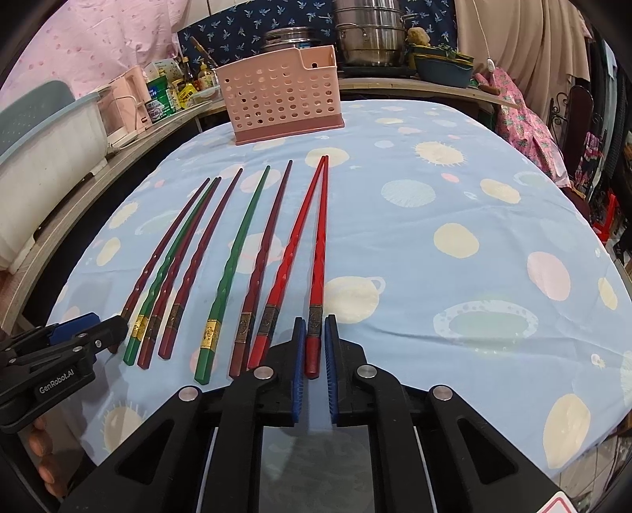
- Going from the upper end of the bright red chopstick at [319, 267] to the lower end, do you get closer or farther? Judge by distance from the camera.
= Closer
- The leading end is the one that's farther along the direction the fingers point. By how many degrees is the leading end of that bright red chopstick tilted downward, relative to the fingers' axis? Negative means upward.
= -34
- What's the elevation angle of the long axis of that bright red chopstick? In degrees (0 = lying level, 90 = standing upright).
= 0°
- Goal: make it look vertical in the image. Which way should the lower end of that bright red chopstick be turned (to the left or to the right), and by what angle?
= Turn it 4° to the right
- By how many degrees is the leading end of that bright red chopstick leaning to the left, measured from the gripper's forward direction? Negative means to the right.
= -4
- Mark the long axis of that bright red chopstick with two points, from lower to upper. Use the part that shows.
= [310, 379] and [327, 155]
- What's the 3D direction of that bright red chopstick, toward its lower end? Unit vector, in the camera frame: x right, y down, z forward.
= (-0.06, 0.73, -0.68)
